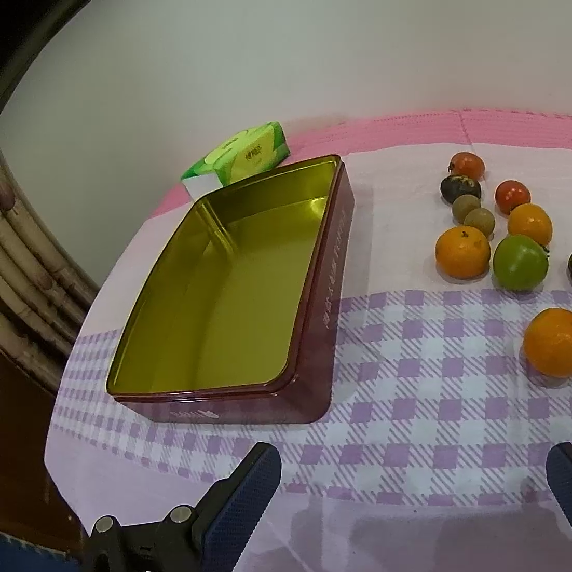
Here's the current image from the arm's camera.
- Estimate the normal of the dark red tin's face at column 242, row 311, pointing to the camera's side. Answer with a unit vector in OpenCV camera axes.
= [-0.40, -0.64, -0.66]
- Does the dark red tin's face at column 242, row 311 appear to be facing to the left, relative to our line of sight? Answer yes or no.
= yes
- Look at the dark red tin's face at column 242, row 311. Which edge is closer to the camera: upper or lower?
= lower
